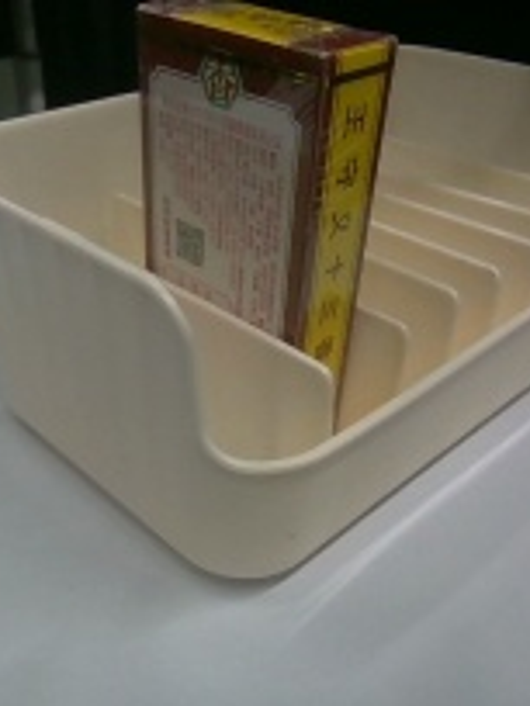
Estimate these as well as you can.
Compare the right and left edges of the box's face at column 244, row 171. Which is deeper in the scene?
left

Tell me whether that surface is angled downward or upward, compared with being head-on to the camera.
down

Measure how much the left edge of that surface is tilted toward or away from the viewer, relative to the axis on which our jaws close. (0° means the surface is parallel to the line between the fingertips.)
48° away

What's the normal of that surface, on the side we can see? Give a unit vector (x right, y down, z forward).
(-0.69, 0.36, -0.62)

